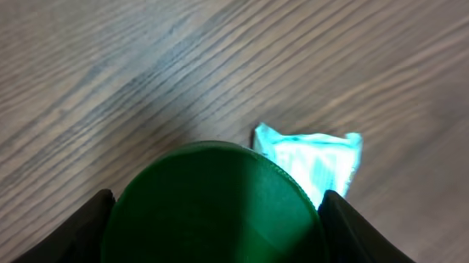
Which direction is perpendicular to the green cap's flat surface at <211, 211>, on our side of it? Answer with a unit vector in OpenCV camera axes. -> (0.12, -0.04, -0.99)
